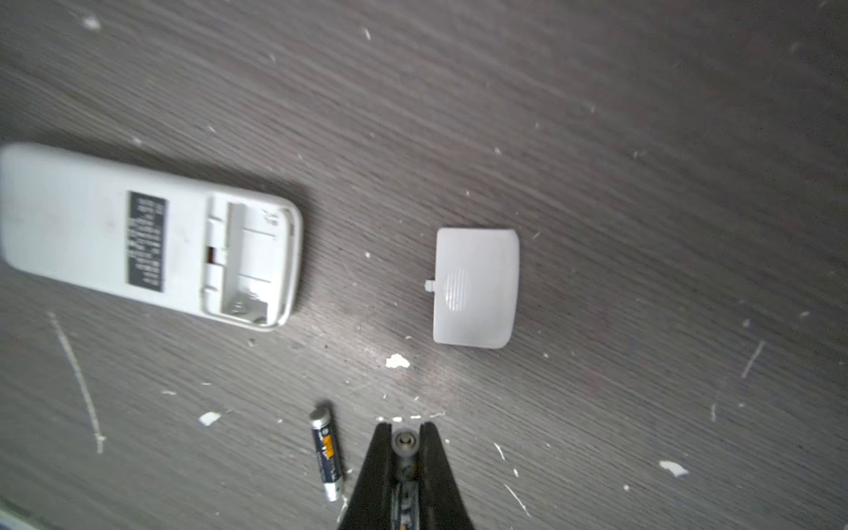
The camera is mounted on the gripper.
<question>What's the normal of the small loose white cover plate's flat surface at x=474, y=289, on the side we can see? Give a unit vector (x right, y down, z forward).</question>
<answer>(-0.10, 0.15, -0.98)</answer>
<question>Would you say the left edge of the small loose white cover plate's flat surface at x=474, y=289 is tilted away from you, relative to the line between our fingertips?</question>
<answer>yes</answer>
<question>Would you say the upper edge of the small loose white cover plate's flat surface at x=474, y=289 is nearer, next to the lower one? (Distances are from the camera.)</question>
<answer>yes</answer>
